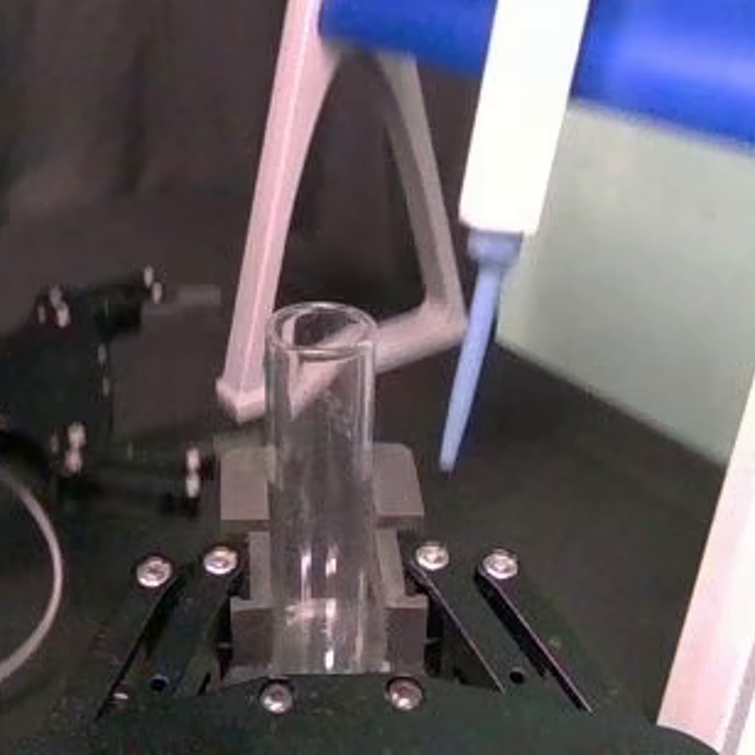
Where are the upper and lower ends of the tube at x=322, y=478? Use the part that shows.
x=316, y=302 and x=329, y=672
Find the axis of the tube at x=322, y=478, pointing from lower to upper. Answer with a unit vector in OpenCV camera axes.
[-0.01, -0.95, -0.31]
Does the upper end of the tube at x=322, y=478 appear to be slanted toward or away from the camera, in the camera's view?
Toward.
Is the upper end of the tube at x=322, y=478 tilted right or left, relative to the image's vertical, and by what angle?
Left by 2 degrees.
